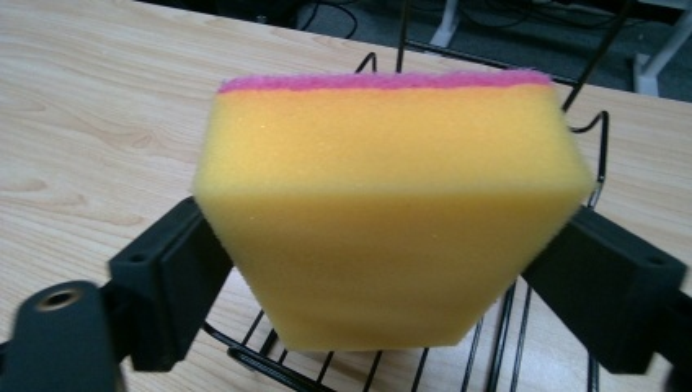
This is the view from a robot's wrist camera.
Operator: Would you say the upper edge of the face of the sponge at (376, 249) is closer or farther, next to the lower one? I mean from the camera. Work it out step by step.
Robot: Normal (right, down, forward): x=0.02, y=0.80, z=-0.60
Result: closer
